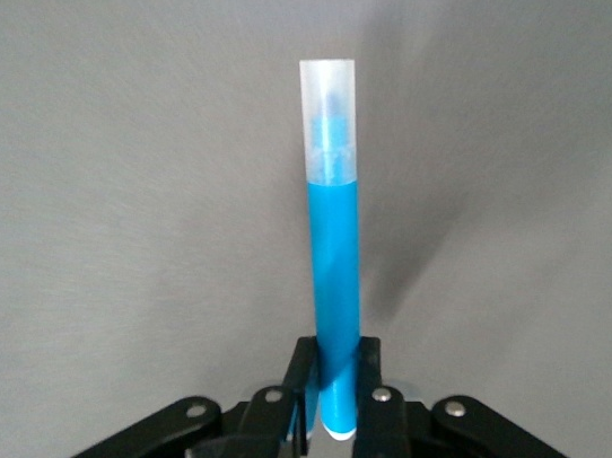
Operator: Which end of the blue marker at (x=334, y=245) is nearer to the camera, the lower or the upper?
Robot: Upper.
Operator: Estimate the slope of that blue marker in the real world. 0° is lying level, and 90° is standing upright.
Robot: 1 deg.
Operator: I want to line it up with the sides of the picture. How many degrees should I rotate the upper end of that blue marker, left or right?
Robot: Turn it 3 deg right.
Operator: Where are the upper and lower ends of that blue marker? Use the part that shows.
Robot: (x=326, y=60) and (x=343, y=439)
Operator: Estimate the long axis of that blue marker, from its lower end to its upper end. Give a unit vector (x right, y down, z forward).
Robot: (-0.06, -0.94, -0.34)
